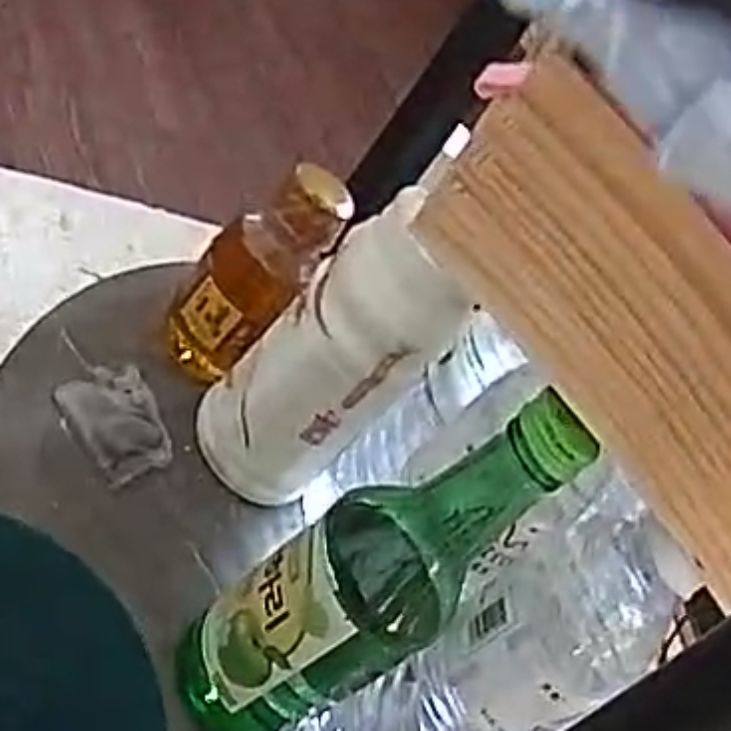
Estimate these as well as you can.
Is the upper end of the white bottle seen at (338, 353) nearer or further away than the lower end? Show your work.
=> Ends: upper (449, 225); lower (220, 478)
Axis, lower to upper (right, down, forward): (0.61, -0.60, -0.51)
Result: Nearer
